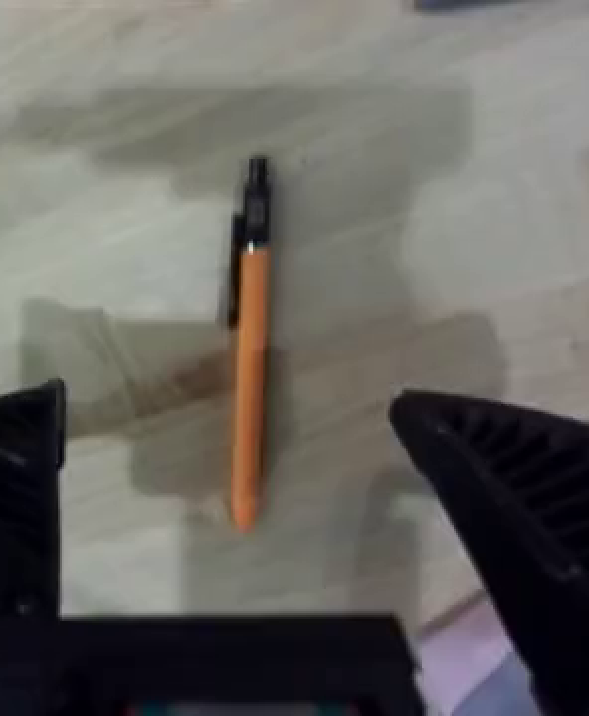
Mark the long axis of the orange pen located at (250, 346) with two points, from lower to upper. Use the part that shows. (245, 531) and (255, 158)
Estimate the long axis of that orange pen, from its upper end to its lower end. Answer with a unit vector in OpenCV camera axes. x=-0.03, y=0.99, z=0.14
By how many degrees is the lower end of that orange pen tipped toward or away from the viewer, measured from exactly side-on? away by 8°
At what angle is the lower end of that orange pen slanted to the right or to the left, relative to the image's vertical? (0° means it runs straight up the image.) left by 2°
